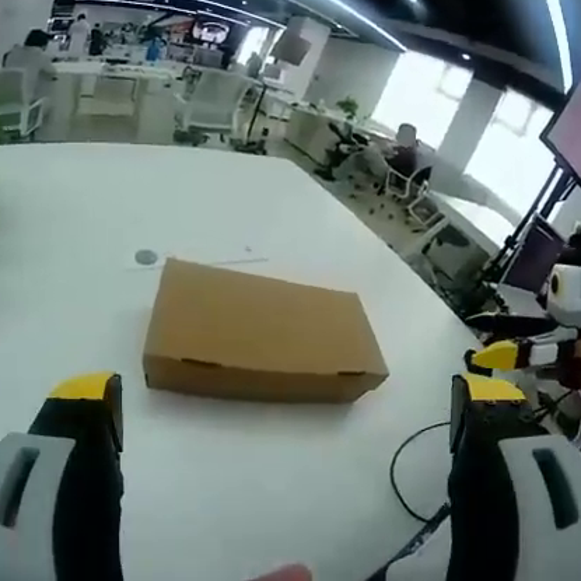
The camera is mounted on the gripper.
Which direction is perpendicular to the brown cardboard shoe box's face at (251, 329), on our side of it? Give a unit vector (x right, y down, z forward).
x=0.35, y=-0.69, z=-0.63
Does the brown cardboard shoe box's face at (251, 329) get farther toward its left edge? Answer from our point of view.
No
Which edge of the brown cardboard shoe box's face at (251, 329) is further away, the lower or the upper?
Upper
